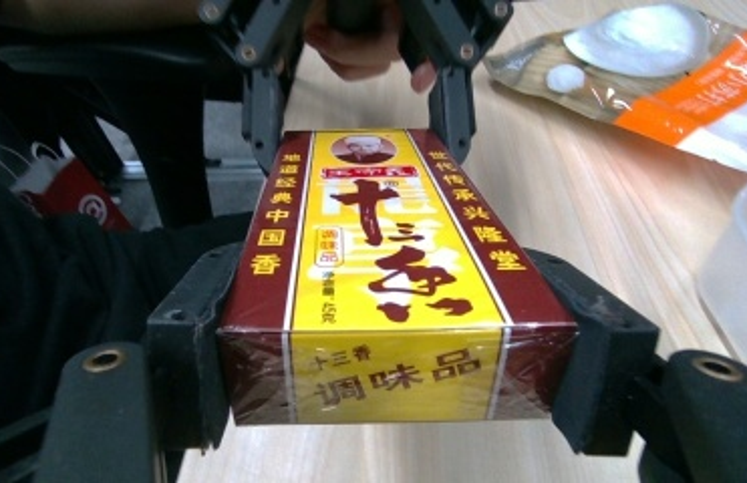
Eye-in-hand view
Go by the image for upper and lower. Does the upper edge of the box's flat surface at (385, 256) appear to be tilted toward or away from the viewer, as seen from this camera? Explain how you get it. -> Normal (right, down, forward): [0.04, -0.84, -0.55]
Result: away from the viewer
